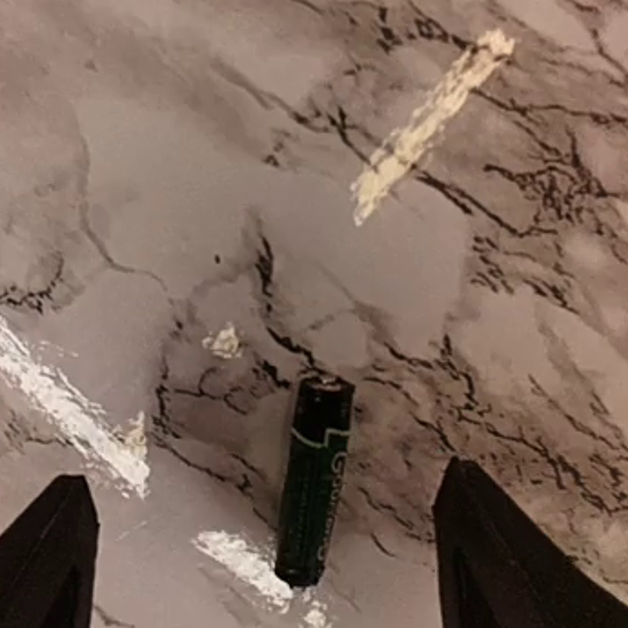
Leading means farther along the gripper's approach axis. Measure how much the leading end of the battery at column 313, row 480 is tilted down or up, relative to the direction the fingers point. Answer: Up by 61°
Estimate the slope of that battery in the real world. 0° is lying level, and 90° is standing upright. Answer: 0°
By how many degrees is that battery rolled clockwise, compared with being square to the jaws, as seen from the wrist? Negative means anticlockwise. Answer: 8
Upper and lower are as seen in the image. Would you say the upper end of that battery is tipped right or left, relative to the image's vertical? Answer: Right
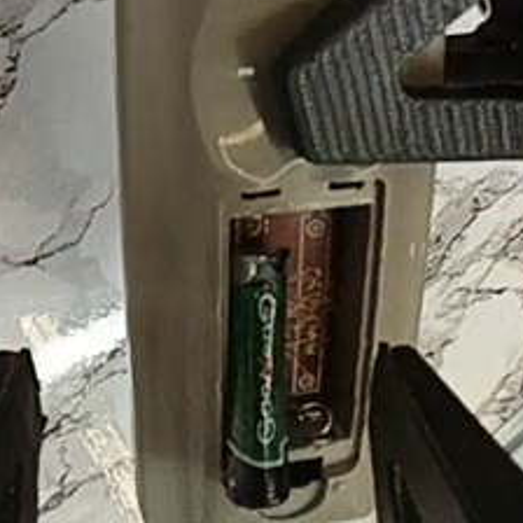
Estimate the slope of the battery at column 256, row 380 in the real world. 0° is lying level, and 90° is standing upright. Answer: 9°
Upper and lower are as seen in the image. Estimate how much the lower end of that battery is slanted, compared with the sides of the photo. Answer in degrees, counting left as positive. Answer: 1
